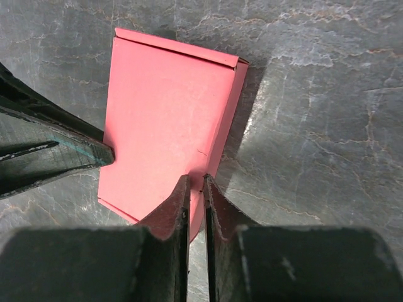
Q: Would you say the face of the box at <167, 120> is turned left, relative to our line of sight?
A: Yes
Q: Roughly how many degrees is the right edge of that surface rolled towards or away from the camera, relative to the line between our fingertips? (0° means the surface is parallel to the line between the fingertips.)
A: Towards the camera by 27°
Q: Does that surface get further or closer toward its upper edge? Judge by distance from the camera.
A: Closer
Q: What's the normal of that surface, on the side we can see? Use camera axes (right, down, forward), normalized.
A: (-0.43, 0.24, -0.87)
